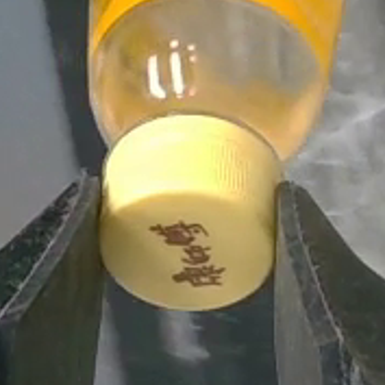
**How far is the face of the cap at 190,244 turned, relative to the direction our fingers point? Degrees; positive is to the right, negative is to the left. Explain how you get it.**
Normal (right, down, forward): x=-0.02, y=0.59, z=-0.81
Fingers: x=0.03, y=-0.83, z=0.55
Result: 1

